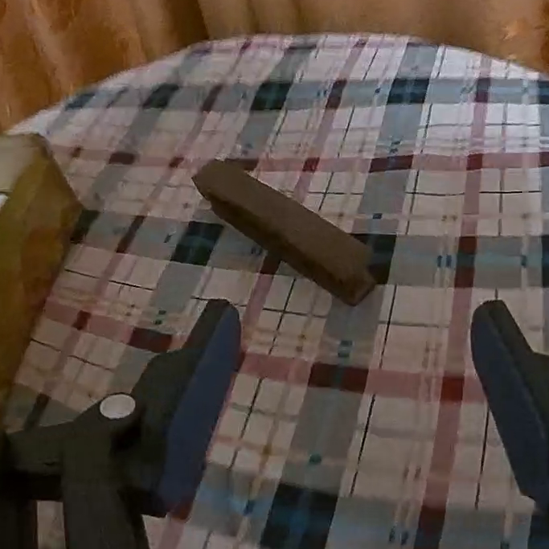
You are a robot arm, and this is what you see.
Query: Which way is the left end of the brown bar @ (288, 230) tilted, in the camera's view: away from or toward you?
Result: Away
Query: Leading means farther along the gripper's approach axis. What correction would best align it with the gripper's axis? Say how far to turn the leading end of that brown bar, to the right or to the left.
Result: Turn it right by 50°
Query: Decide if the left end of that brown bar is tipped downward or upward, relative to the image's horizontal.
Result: Up
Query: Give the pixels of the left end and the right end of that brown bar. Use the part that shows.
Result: (199, 167) and (379, 291)
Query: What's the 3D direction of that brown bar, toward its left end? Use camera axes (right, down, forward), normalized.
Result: [-0.65, -0.51, 0.56]
